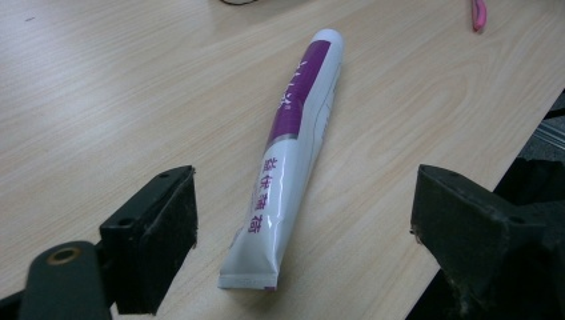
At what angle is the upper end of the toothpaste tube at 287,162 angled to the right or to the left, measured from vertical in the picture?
To the right by 18°
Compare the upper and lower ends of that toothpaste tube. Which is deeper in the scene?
The upper end
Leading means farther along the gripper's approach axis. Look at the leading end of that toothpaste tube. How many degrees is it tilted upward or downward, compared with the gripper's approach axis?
Upward by 34°
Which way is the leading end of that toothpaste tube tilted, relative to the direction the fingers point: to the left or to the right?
To the right
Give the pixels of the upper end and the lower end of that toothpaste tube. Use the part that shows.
330,29 and 243,295
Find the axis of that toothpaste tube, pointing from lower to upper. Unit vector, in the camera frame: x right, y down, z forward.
[0.26, -0.77, 0.58]
